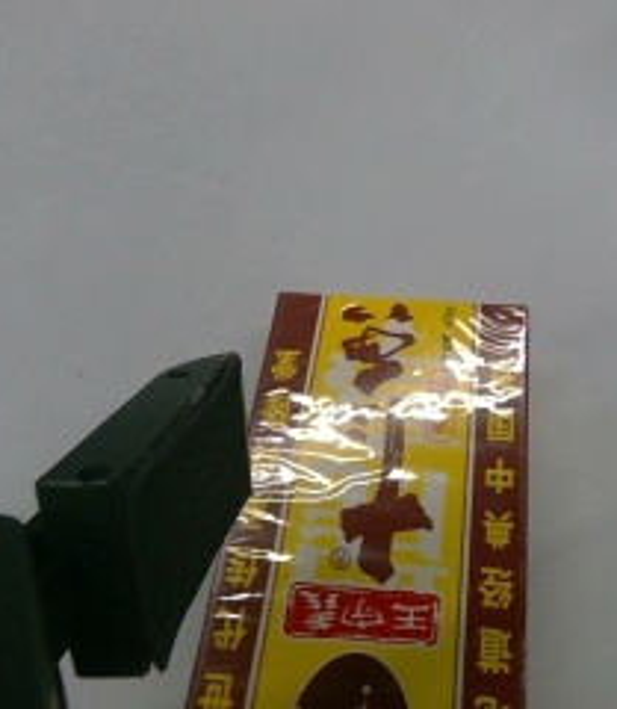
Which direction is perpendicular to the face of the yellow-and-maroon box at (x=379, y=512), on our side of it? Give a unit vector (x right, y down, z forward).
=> (-0.16, -0.51, -0.84)
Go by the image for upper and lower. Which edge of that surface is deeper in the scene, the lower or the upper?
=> the upper edge
